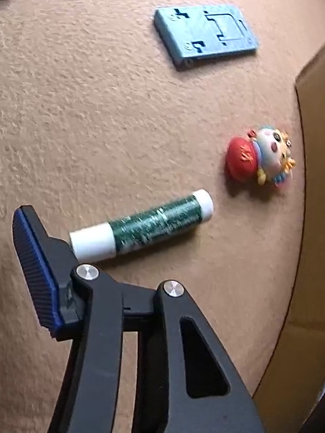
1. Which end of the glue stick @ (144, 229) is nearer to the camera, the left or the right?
Left
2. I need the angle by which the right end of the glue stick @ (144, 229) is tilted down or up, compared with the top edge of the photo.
18° up
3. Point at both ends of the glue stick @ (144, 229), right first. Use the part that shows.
(213, 203) and (72, 249)
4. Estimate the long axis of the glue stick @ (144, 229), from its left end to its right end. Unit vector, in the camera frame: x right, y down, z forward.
x=0.89, y=-0.25, z=0.37
